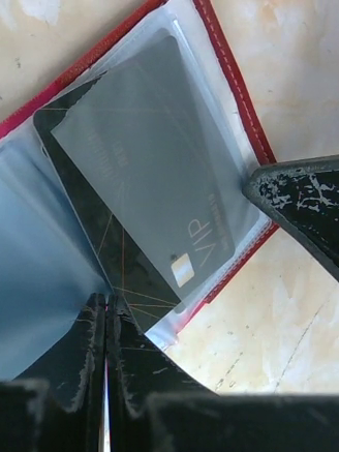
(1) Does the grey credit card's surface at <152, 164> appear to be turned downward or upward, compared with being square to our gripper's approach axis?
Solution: up
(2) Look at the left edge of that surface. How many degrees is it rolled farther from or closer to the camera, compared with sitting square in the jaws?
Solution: closer by 28 deg
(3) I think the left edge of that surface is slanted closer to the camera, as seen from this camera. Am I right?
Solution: yes
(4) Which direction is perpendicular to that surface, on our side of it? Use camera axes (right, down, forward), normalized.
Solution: [0.59, 0.17, -0.79]
